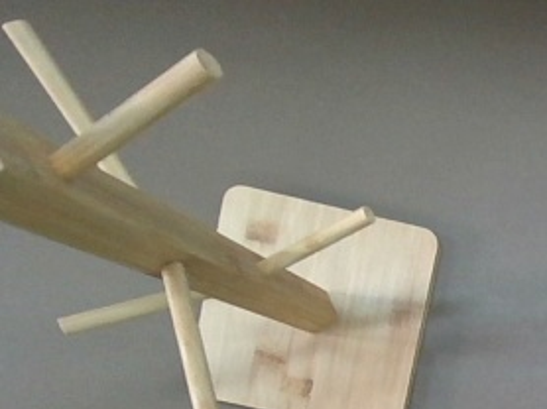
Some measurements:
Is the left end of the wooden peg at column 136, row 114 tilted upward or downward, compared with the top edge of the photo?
downward
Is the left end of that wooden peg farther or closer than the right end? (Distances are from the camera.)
farther
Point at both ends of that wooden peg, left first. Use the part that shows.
column 55, row 171 and column 214, row 59
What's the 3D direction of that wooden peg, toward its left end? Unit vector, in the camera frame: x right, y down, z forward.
x=-0.69, y=0.47, z=0.55
